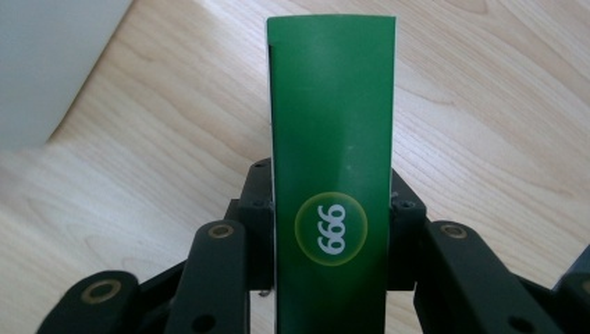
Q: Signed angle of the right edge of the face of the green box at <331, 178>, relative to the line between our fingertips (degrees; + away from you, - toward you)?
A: -1
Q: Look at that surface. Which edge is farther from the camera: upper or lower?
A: lower
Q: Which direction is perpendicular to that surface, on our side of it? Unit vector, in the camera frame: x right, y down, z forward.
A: (-0.01, 0.17, -0.99)
